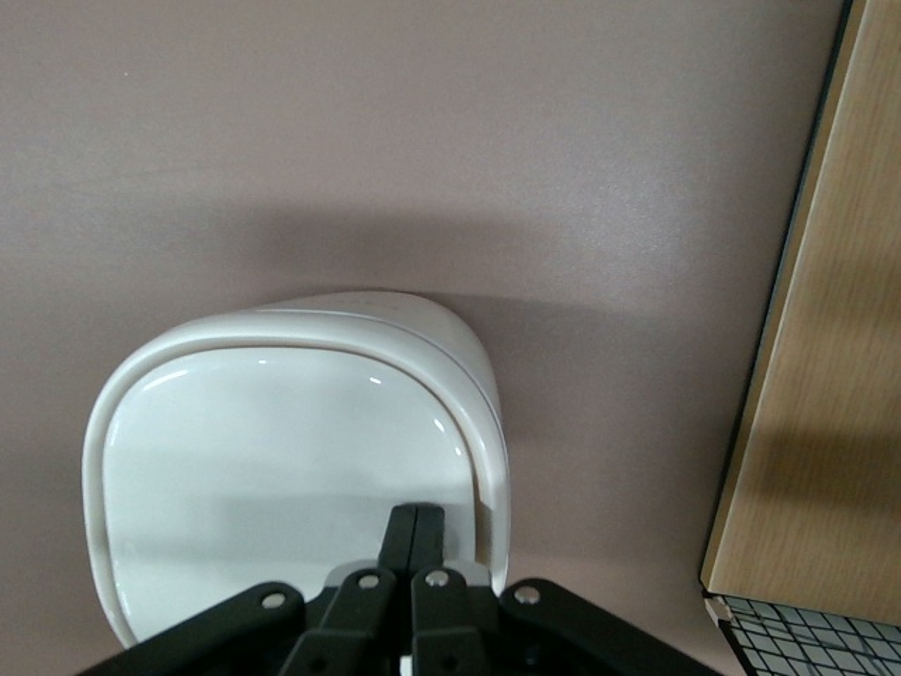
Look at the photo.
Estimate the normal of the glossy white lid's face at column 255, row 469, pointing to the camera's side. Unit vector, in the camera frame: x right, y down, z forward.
[-0.06, 0.22, -0.97]
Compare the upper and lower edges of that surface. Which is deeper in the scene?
Lower.
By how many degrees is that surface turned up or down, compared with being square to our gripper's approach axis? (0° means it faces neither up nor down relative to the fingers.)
Down by 5 deg.
